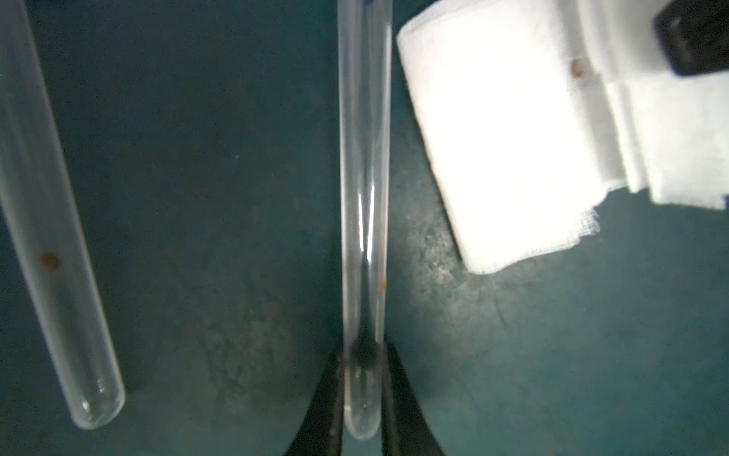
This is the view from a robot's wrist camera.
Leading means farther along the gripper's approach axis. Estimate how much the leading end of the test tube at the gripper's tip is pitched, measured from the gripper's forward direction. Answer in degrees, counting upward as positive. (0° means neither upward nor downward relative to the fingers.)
73

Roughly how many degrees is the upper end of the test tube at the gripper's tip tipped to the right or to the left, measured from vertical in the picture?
1° right

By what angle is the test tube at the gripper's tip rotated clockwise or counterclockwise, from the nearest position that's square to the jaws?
1° CW

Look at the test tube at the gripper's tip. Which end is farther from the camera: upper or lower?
Lower

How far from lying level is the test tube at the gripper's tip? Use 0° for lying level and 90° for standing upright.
1°

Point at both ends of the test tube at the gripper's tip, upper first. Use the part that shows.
<368, 0> and <360, 439>

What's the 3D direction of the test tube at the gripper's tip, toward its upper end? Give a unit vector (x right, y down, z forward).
[0.02, -0.98, -0.20]

